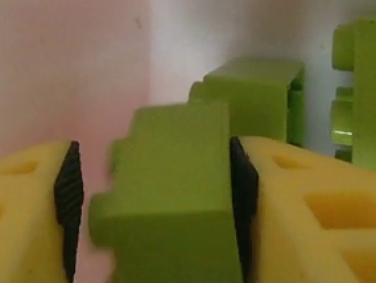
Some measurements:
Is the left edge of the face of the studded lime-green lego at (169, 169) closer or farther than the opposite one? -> farther
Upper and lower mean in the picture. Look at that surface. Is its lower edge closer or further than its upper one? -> closer
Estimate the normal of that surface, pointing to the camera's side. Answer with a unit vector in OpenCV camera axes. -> [-0.12, -0.81, -0.58]
